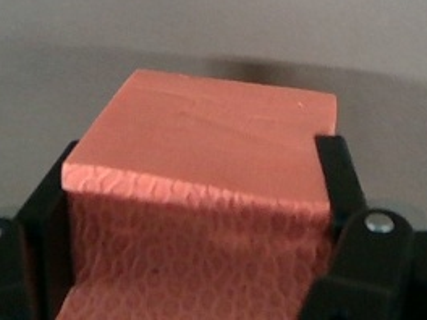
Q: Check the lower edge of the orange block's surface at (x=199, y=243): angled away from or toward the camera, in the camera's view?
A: Away from the camera.
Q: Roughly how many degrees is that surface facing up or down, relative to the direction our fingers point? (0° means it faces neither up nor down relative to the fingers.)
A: Down by 3°.
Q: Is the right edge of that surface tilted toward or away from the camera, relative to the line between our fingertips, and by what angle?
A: Toward the camera by 8°.
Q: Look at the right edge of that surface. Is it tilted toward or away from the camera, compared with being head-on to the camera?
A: Toward the camera.
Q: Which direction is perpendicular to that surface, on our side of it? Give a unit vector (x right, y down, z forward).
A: [-0.18, 0.49, -0.85]
